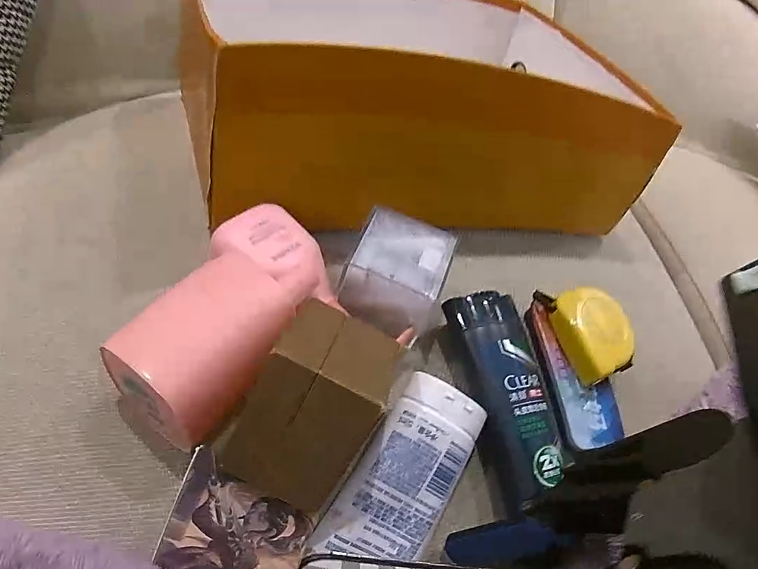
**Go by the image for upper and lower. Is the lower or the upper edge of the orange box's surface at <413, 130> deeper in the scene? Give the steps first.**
Normal (right, down, forward): (0.29, 0.73, -0.61)
Result: lower

